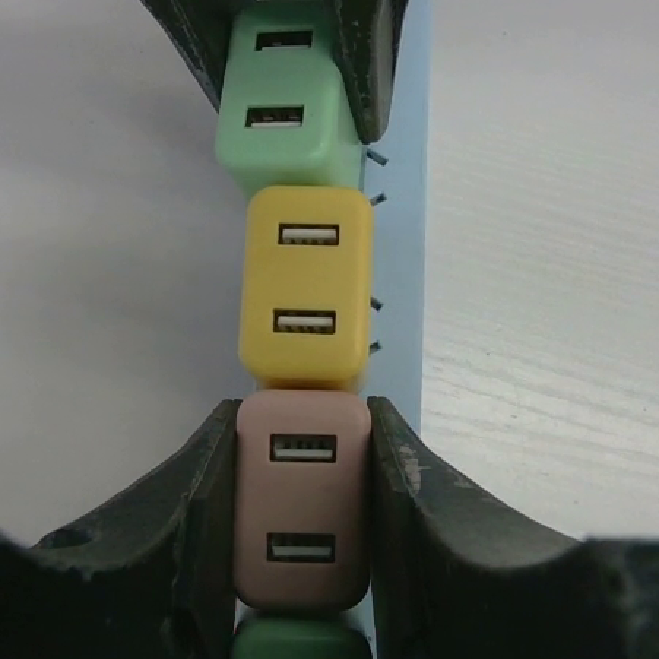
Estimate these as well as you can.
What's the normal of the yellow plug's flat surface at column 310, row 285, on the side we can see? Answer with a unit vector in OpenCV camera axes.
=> x=-0.01, y=-0.19, z=-0.98
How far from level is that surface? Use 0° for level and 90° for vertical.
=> 6°
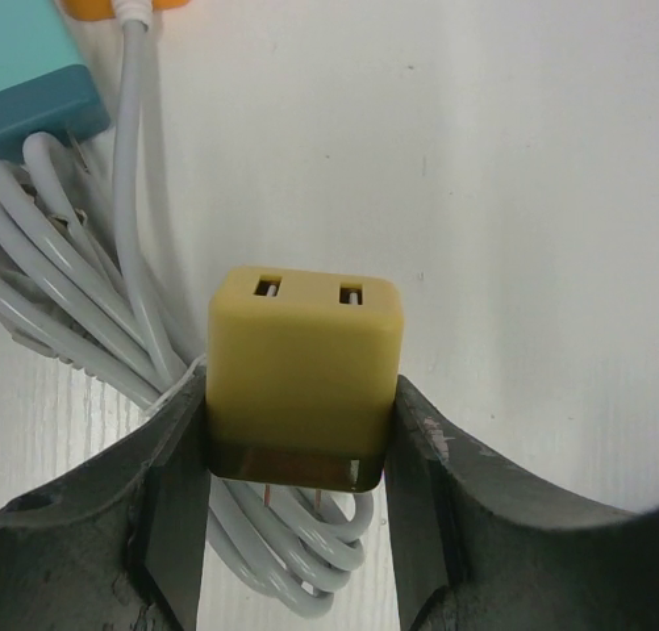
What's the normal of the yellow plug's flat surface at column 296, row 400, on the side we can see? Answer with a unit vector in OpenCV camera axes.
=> x=-0.02, y=0.32, z=-0.95
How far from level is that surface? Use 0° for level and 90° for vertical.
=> 24°
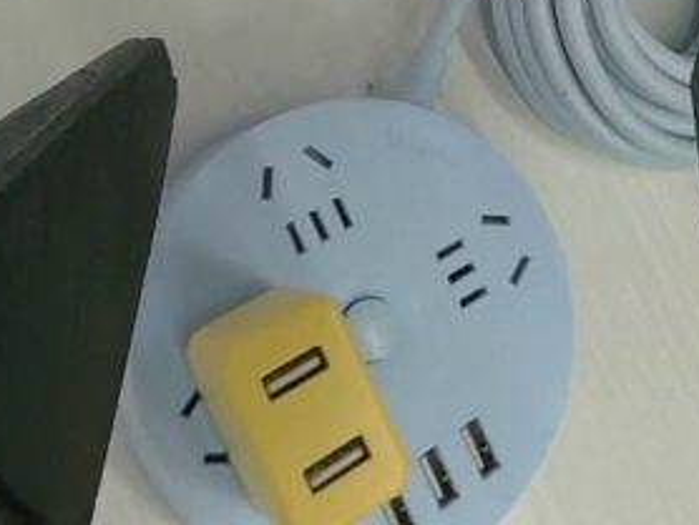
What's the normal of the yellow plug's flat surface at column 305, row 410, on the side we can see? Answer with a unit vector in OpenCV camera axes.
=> x=0.27, y=-0.03, z=-0.96
